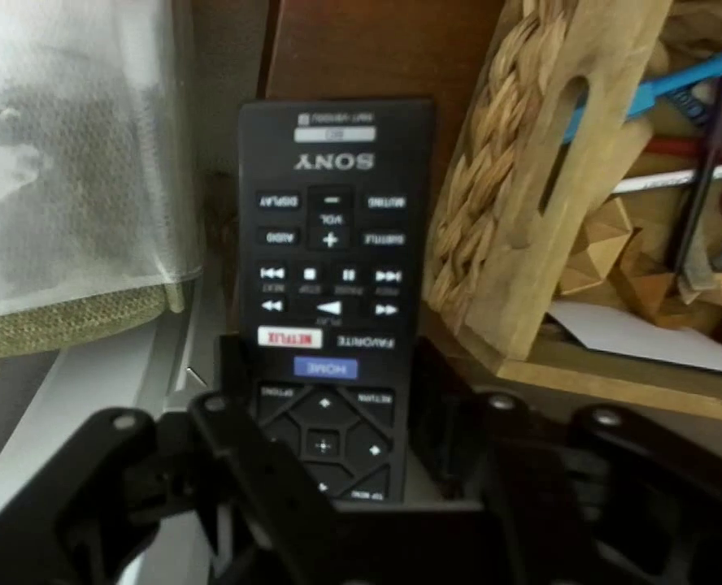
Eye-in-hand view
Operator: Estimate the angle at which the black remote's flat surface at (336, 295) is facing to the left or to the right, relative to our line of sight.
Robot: 1° to the right
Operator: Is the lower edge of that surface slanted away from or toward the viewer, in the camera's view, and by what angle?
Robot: 17° away from the viewer
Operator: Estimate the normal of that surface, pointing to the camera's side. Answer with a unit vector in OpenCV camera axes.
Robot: [0.05, 0.29, -0.96]
